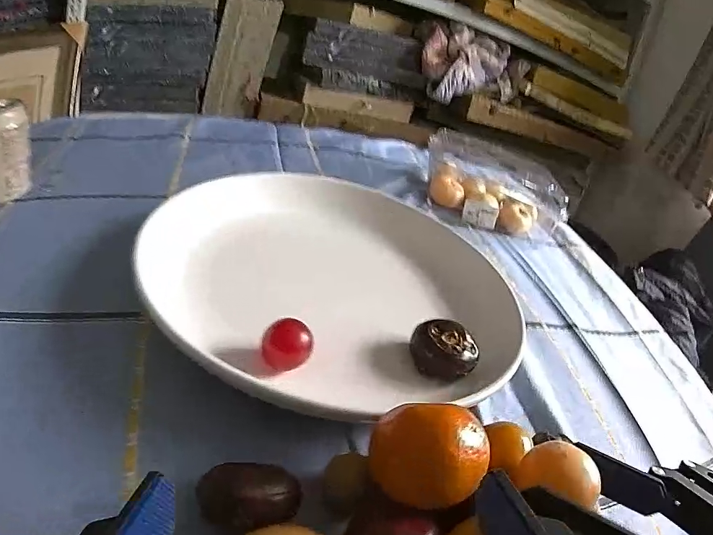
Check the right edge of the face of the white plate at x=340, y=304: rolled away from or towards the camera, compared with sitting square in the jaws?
Away
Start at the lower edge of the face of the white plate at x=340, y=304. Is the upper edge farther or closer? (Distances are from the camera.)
Farther
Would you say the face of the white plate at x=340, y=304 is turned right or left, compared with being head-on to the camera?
Right
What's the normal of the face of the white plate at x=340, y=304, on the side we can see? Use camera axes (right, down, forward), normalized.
(0.27, -0.82, -0.50)
